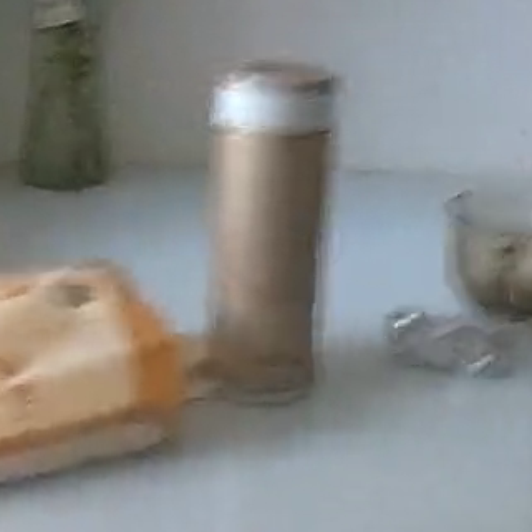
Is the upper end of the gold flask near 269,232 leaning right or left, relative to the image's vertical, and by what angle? 3 degrees right
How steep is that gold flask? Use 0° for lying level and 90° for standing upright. 88 degrees
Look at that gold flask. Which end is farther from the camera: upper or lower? The lower end
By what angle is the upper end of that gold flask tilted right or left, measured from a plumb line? 1 degree left
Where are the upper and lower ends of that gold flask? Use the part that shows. 280,62 and 262,402
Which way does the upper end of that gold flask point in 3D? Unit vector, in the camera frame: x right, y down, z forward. [0.04, -0.95, -0.32]
